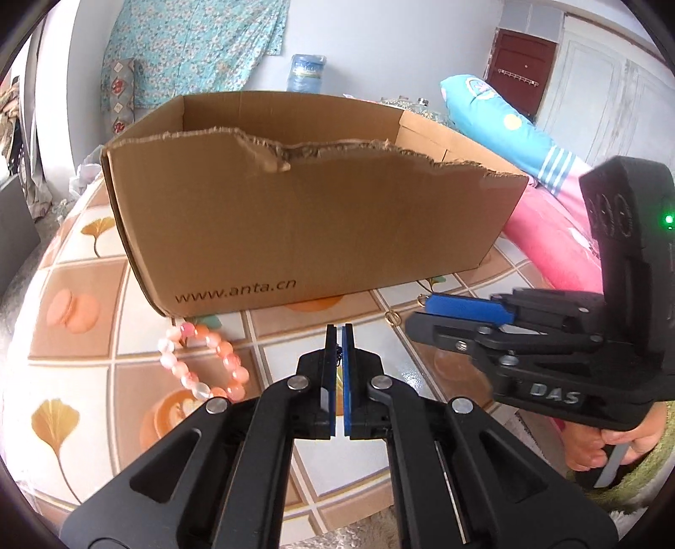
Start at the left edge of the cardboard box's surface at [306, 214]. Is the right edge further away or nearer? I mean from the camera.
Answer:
further away
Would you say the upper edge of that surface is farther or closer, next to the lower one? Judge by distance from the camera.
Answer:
closer
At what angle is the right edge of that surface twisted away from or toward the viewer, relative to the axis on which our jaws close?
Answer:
21° away
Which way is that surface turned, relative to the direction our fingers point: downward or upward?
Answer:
down
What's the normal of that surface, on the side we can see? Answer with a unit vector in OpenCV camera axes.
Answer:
x=0.35, y=0.72, z=-0.60
